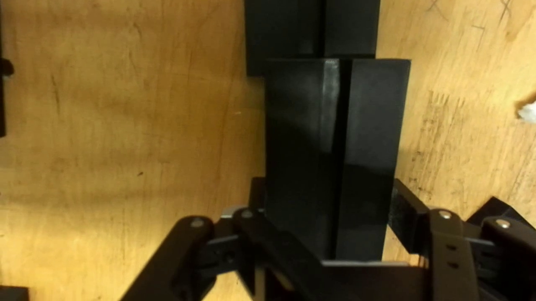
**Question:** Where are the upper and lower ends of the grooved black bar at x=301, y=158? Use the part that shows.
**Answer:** x=298, y=59 and x=304, y=258

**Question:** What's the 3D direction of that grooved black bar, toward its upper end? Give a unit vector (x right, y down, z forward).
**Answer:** (-0.06, -0.95, -0.29)

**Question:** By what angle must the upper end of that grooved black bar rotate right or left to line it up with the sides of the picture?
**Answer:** turn it 2 degrees right

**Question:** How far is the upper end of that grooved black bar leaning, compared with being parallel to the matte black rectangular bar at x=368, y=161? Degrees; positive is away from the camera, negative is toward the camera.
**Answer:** 0

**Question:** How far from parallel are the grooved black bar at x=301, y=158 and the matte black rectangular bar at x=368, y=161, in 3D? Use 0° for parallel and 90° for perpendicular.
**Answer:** 4 degrees

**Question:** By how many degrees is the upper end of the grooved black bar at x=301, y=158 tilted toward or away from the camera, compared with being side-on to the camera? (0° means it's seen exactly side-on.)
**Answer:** 21 degrees toward

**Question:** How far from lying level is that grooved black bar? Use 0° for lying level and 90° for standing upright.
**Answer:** 0 degrees

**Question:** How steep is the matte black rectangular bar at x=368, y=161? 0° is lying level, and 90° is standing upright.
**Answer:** 1 degree

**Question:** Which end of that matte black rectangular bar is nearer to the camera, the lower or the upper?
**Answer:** upper

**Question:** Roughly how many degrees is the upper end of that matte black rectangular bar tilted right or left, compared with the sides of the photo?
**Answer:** 7 degrees right

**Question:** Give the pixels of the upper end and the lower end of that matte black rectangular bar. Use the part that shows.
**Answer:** x=380, y=59 and x=356, y=263

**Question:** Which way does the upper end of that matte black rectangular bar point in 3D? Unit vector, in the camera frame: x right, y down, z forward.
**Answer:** (0.01, -0.95, -0.30)

